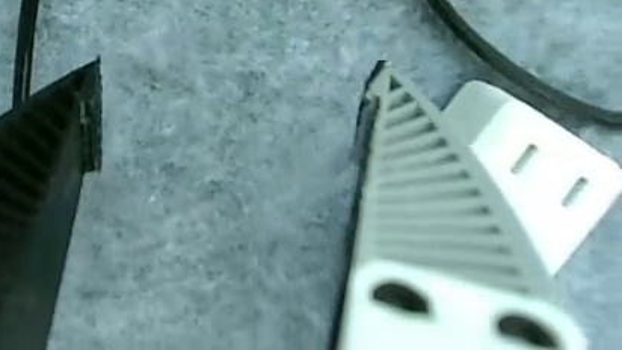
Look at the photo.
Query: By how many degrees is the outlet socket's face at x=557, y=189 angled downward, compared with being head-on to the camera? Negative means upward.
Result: 24
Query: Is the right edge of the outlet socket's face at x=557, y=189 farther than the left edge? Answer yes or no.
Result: Yes.
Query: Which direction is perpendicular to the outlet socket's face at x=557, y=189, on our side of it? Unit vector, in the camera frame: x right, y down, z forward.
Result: (0.20, 0.38, -0.90)
